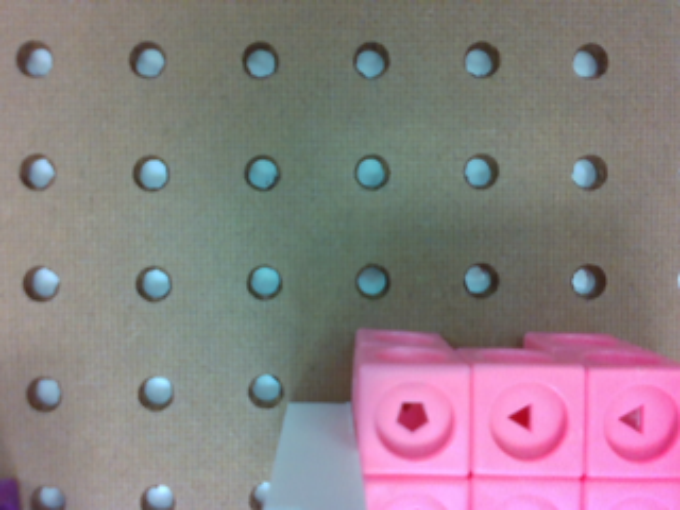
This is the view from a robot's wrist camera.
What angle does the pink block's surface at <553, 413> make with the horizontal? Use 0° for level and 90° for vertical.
4°
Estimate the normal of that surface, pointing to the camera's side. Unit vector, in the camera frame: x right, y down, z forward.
[0.01, -0.03, -1.00]
